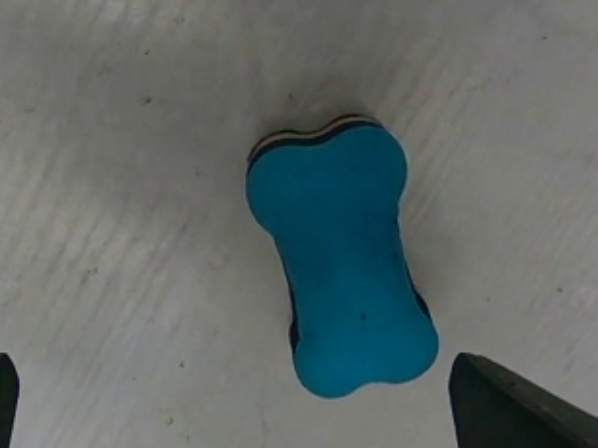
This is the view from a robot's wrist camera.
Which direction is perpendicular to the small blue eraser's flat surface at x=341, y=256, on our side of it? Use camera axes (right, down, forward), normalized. (0.07, 0.27, -0.96)
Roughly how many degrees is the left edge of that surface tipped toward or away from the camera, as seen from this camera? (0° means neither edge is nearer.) Toward the camera by 7°.
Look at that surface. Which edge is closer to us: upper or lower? The upper edge.
